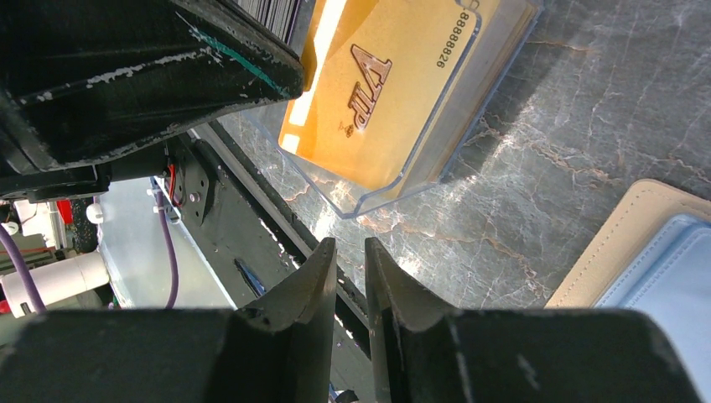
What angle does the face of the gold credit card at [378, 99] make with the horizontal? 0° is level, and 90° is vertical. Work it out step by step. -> Normal (right, down, forward): x=-0.23, y=0.45, z=-0.86
Up: x=-0.67, y=0.20, z=-0.71
Result: 31°
